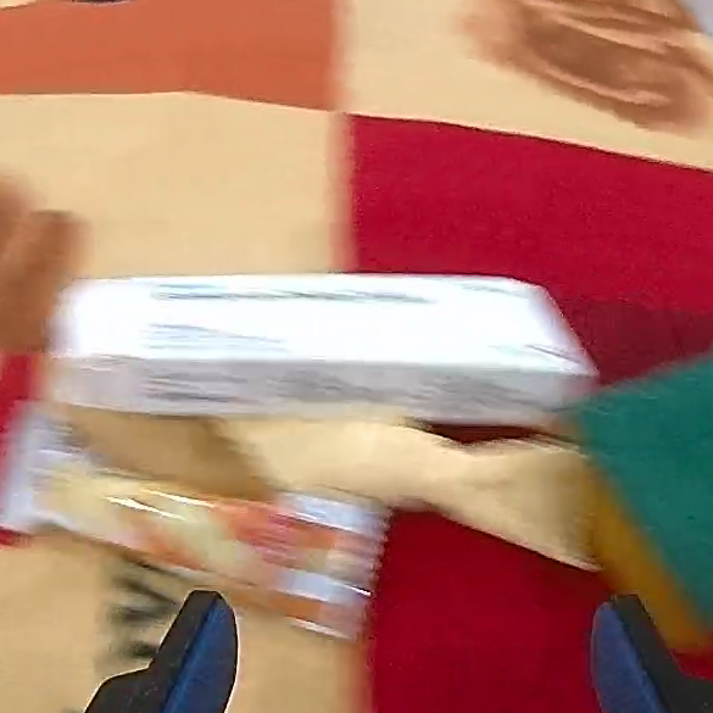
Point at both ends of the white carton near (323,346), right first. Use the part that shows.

(595,352) and (52,348)

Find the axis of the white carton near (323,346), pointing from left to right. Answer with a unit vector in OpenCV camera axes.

x=0.98, y=0.01, z=0.20

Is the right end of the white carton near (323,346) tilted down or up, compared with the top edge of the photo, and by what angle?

0°

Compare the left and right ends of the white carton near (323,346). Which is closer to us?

the left end

